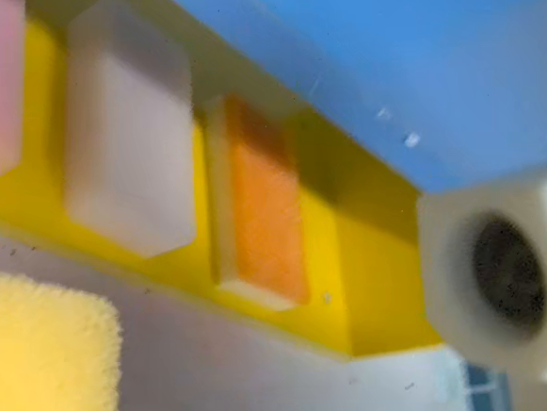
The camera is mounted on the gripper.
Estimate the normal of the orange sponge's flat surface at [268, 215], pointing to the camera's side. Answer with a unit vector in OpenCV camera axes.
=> x=0.85, y=-0.27, z=-0.46
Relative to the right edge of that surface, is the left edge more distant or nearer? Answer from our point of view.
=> Nearer
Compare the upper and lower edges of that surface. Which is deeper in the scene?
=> Upper
